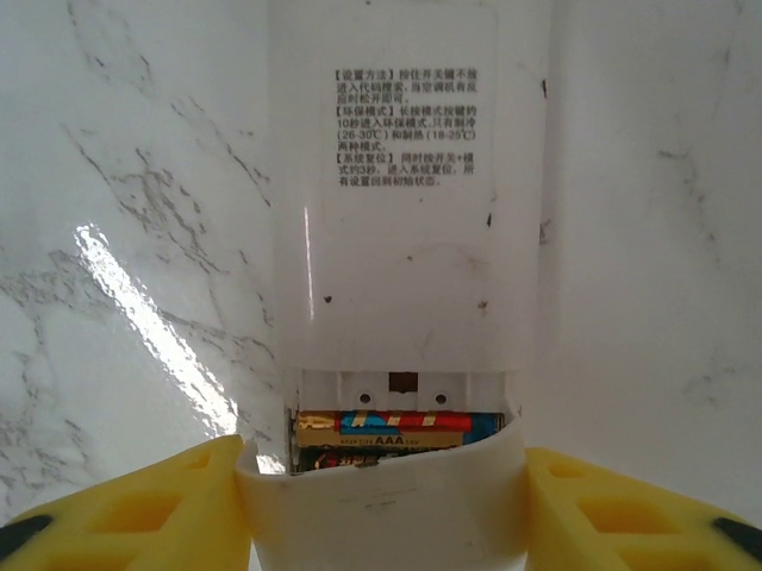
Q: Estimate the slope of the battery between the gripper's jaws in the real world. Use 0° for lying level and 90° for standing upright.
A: 0 degrees.
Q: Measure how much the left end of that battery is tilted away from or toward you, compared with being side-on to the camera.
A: 2 degrees toward.
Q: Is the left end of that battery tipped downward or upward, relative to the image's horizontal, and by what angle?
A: 1 degree down.
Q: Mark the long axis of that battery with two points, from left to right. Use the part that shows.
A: (x=294, y=431) and (x=505, y=428)
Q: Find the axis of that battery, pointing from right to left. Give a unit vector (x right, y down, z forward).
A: (-1.00, 0.01, 0.00)
